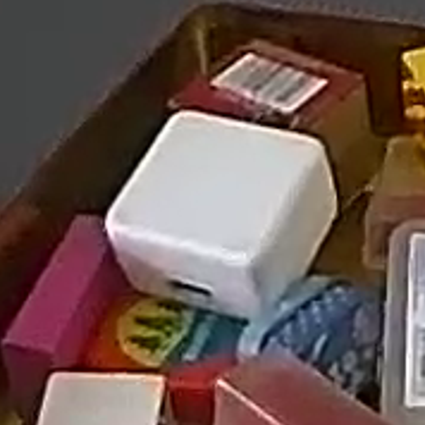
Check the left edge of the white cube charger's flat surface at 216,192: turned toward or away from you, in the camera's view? Away from me
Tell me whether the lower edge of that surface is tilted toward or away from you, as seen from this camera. Toward me
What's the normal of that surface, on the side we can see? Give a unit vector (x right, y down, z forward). x=-0.25, y=-0.63, z=-0.74
